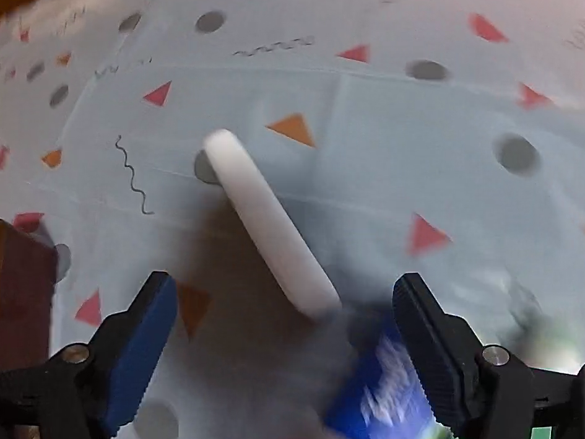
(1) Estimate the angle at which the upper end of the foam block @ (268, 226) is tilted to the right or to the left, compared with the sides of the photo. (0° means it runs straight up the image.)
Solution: Left by 32 deg
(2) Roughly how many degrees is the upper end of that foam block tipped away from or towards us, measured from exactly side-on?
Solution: Away by 23 deg
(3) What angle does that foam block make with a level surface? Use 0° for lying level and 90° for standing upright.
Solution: 6 deg
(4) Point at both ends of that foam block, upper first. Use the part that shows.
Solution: (211, 132) and (326, 318)
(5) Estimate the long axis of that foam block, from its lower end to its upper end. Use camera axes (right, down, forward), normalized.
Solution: x=-0.52, y=-0.79, z=0.34
